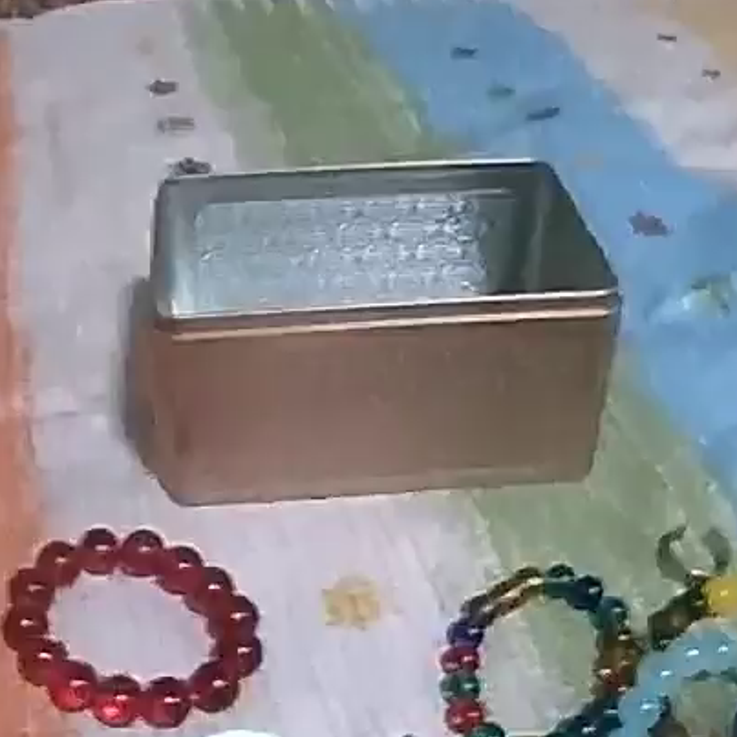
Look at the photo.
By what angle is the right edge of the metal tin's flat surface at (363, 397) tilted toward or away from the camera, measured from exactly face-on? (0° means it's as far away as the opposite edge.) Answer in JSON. {"direction": "away", "degrees": 9}
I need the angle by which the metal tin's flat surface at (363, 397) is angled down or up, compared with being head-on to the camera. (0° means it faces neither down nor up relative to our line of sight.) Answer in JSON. {"direction": "down", "degrees": 36}
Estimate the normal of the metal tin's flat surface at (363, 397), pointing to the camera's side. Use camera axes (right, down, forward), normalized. [0.13, 0.57, -0.82]
